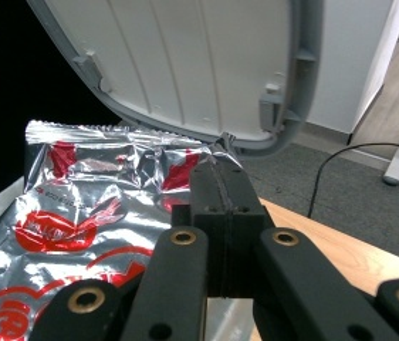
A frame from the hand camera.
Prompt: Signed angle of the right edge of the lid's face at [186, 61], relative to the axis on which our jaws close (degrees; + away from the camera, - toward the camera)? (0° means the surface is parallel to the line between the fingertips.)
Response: -30

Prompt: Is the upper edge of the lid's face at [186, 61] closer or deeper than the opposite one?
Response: closer

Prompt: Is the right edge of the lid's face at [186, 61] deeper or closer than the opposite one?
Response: closer

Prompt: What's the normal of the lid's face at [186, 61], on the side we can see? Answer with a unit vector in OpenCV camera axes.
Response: x=-0.49, y=0.74, z=-0.47

